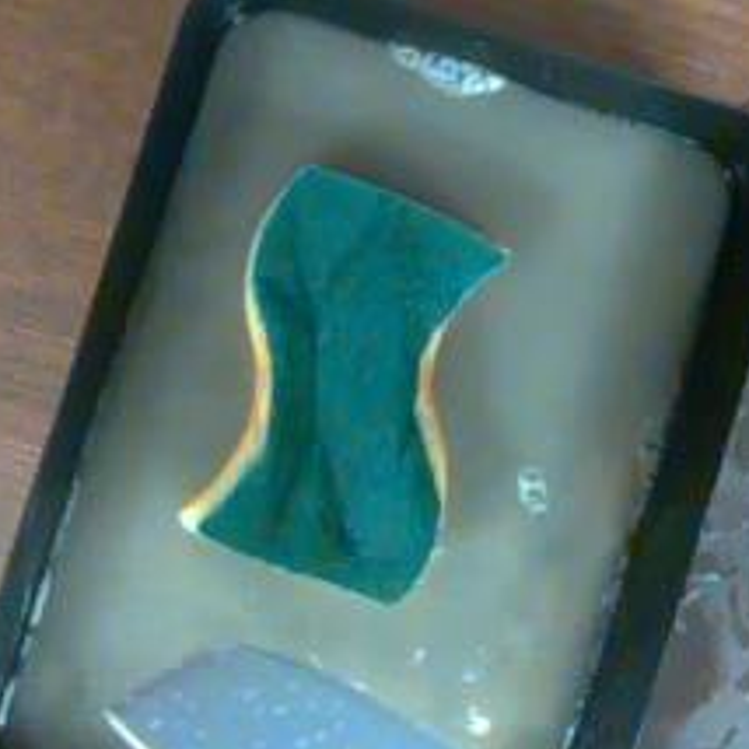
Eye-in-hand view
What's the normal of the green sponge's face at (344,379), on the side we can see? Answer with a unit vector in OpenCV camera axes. (0.10, 0.07, -0.99)
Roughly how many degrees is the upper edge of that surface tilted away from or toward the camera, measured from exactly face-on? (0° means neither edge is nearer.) Toward the camera by 4 degrees
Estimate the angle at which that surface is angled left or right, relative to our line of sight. Right by 4 degrees
